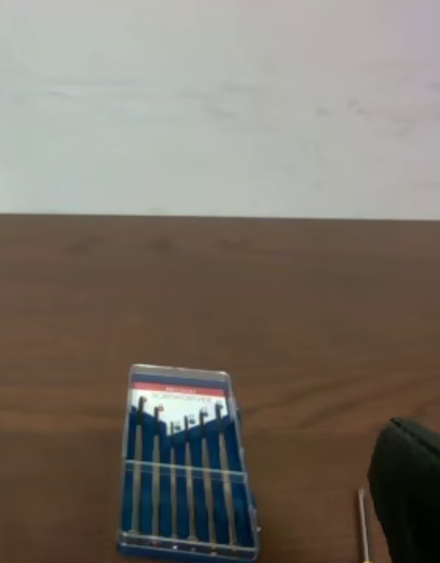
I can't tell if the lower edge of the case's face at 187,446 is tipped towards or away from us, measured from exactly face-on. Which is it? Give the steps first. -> Normal (right, down, forward): (0.12, -0.91, -0.39)
Result: towards
